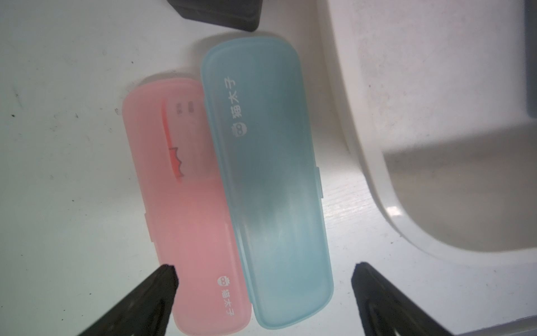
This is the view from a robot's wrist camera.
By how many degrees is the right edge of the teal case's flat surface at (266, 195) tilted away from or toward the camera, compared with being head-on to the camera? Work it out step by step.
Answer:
Normal (right, down, forward): [0.05, 0.14, -0.99]
Result: 2 deg away
